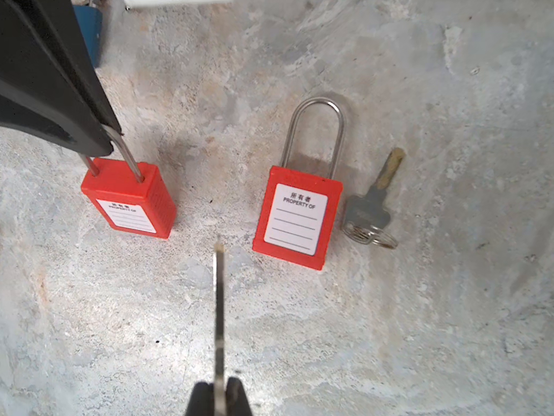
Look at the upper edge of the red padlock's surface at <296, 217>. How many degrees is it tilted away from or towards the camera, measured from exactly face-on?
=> Towards by 1 degree.
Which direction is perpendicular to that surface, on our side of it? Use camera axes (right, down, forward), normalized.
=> x=-0.04, y=0.00, z=-1.00
